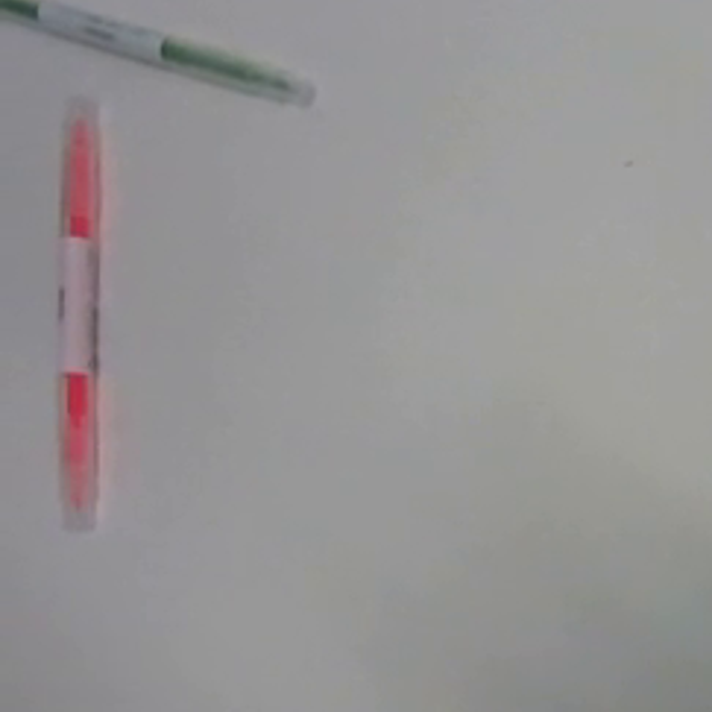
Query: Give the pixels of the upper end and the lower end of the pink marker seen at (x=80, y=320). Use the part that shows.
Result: (x=80, y=99) and (x=79, y=529)
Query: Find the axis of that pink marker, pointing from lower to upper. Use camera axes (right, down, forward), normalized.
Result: x=0.02, y=-0.94, z=0.34
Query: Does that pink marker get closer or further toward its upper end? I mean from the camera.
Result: further
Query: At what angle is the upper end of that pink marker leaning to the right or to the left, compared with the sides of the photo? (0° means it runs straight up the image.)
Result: 0 degrees
